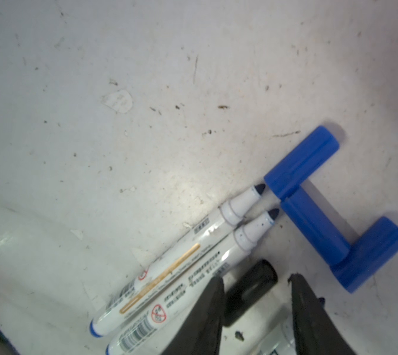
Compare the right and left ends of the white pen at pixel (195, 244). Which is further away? Left.
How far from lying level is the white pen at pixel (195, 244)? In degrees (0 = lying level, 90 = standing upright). 3 degrees.
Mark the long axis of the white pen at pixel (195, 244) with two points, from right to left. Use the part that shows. (264, 184) and (91, 334)
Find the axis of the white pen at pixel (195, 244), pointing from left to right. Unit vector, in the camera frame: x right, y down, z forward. (0.70, -0.63, -0.34)
